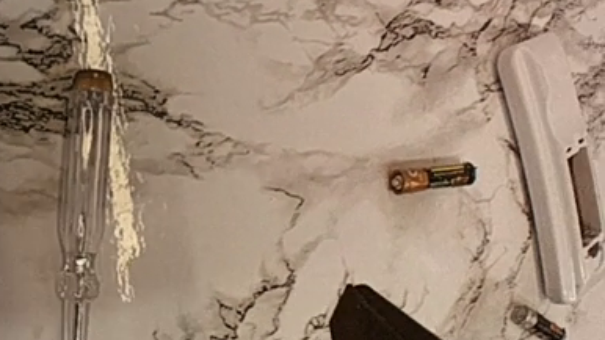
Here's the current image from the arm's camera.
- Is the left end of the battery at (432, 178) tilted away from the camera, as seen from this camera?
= no
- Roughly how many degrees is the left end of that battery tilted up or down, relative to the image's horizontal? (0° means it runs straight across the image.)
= 7° down
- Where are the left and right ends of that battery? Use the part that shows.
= (389, 183) and (475, 172)
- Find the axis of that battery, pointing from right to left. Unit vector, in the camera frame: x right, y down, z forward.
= [-0.89, 0.04, -0.45]
